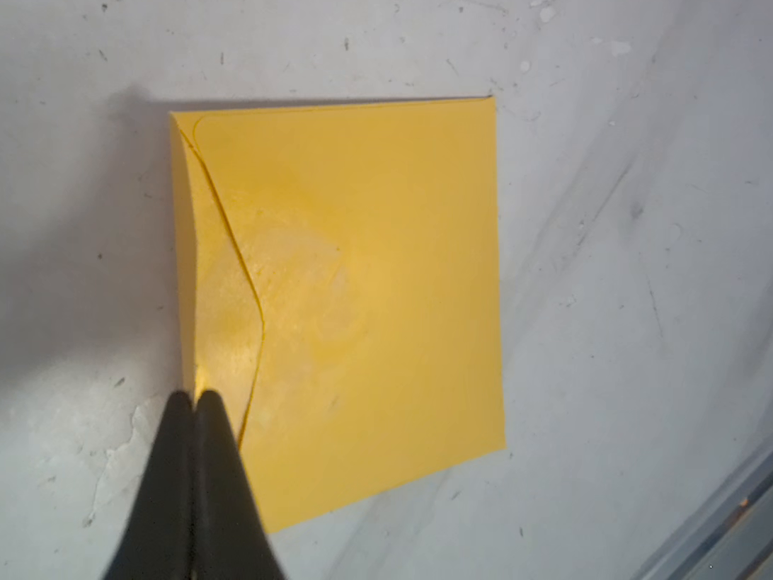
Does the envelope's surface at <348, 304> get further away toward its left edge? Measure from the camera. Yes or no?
No.
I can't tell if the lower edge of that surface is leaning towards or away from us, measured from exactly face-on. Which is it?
Away from us.
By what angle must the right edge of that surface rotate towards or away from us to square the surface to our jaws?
Turn it towards us by 18 degrees.
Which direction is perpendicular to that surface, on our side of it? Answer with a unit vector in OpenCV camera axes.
[0.62, 0.28, -0.73]
